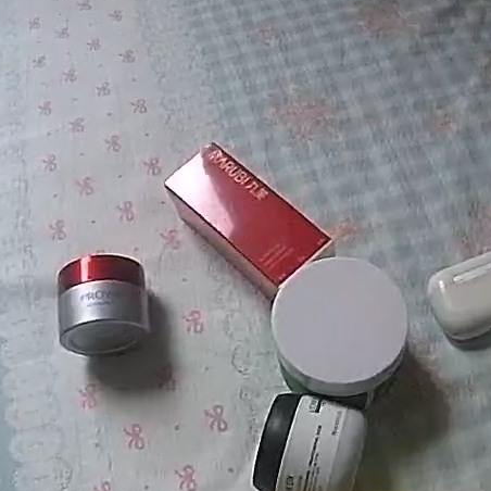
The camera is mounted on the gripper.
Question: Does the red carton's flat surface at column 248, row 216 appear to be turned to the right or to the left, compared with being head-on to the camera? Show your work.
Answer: Normal (right, down, forward): [-0.18, -0.46, -0.87]
Result: Left.

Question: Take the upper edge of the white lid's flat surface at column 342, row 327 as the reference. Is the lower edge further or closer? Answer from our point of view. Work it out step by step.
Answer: Normal (right, down, forward): [-0.13, -0.48, -0.87]
Result: Closer.

